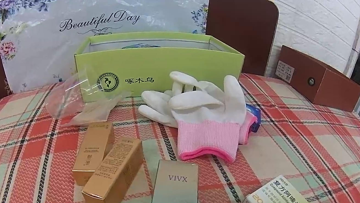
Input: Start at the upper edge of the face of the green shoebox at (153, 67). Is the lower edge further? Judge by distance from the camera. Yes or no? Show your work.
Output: Normal (right, down, forward): (0.24, 0.51, -0.83)
Result: yes
